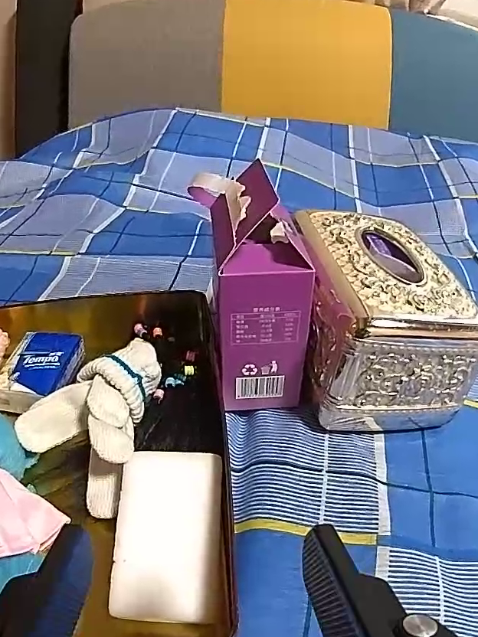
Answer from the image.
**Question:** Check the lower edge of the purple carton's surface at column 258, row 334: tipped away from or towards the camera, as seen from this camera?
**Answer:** Away from the camera.

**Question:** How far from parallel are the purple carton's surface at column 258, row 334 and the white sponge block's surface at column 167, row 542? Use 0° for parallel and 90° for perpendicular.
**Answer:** 77°.

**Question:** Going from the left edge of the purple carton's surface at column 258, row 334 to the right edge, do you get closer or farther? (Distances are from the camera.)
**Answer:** Farther.

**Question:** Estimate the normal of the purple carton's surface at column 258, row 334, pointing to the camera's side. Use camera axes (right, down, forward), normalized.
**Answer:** (0.12, 0.56, -0.82)

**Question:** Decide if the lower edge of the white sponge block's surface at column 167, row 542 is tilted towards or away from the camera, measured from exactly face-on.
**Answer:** Towards the camera.

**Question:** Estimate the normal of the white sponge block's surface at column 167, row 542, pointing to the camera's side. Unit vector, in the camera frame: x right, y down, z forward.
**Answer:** (0.01, -0.67, -0.74)

